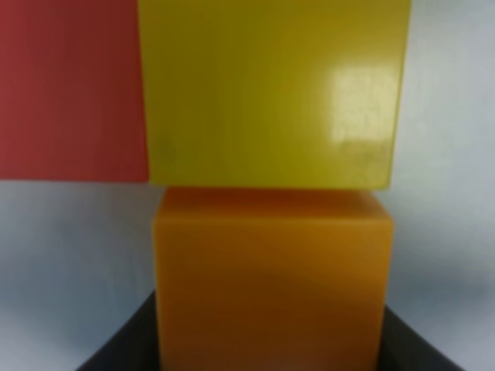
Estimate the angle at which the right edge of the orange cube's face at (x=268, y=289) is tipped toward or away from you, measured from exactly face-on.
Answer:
Away from me by 4°
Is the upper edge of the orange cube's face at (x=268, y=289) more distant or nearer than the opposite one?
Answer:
Nearer
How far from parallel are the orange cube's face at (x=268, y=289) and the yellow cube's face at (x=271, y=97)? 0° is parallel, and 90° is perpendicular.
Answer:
3°
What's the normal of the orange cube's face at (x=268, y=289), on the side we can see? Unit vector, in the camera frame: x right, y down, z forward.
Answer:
[0.03, 0.31, -0.95]
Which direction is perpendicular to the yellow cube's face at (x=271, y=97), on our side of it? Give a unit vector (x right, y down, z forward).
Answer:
[0.01, 0.27, -0.96]
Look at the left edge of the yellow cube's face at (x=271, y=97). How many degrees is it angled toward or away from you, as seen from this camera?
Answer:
Toward me by 3°
